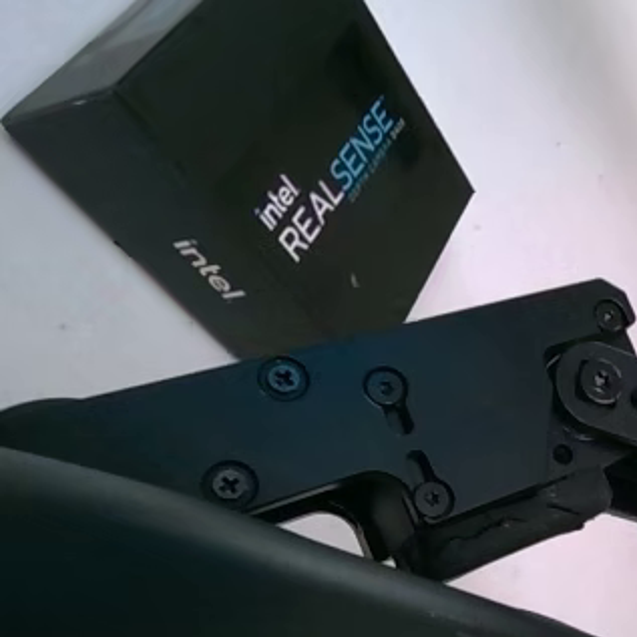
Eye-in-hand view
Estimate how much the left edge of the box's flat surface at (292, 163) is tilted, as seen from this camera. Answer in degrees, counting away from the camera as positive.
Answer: -42
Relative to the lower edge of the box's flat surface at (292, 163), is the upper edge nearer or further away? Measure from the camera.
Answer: Further away
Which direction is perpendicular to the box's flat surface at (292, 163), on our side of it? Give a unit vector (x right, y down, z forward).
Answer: [0.67, -0.09, -0.74]
